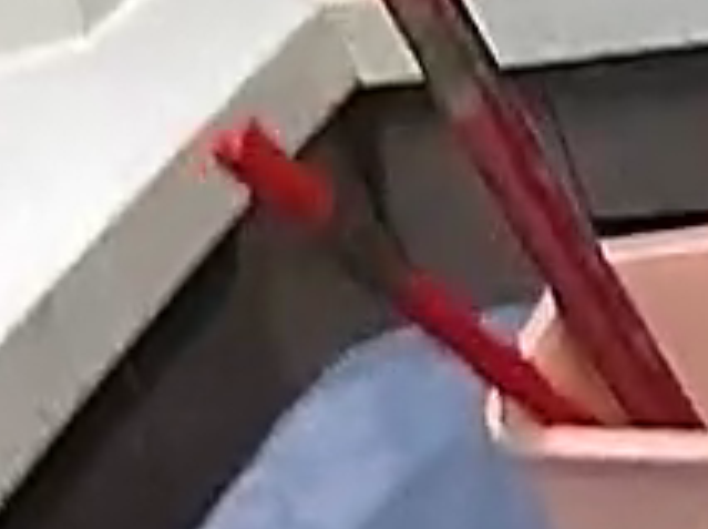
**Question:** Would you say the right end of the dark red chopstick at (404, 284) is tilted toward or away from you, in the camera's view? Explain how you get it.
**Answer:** Ends: right (589, 437); left (223, 129)
Axis, left to right (right, down, forward): x=0.67, y=0.55, z=0.50
Result: Away from me

